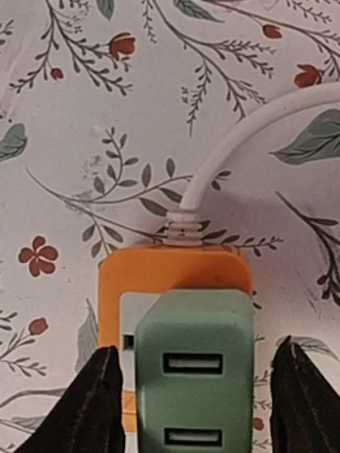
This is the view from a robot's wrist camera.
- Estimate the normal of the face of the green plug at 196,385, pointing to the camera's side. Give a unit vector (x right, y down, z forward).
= x=-0.15, y=0.00, z=-0.99
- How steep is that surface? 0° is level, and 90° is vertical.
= 1 degree
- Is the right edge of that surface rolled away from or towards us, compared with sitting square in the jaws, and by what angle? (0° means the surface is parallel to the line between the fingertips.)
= 5 degrees towards
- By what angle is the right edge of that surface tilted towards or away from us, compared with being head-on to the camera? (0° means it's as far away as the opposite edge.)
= 6 degrees towards
